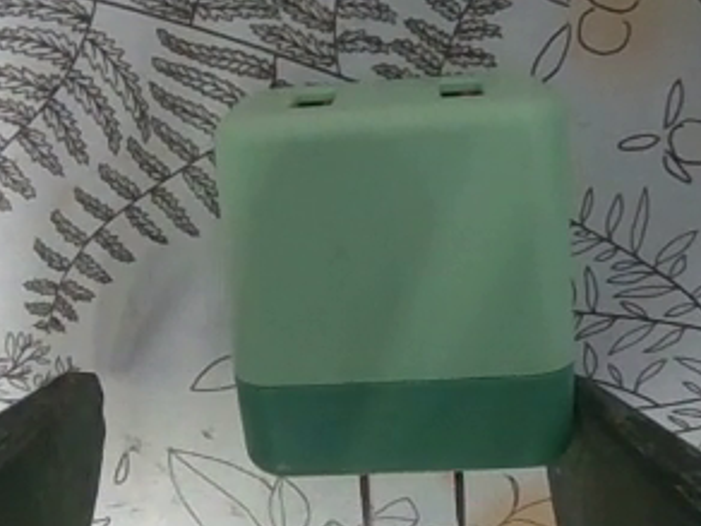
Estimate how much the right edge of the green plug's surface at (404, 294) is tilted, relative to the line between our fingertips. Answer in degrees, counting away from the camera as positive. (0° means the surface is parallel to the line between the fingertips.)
-3
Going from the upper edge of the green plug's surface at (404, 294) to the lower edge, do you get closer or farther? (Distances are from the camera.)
Farther.
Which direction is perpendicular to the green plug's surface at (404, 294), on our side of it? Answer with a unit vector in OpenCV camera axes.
(-0.04, 0.28, -0.96)
